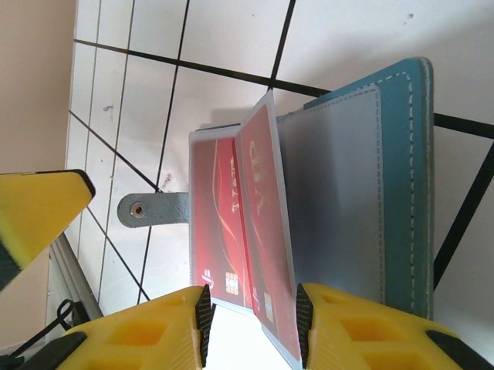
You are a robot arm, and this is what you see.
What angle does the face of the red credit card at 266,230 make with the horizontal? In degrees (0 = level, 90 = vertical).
28 degrees

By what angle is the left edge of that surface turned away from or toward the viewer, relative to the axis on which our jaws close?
74 degrees away from the viewer

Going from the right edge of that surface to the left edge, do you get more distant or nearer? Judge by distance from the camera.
more distant

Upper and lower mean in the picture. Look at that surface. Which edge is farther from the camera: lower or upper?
the lower edge

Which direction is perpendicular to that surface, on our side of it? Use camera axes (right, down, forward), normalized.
(-0.96, 0.10, -0.25)

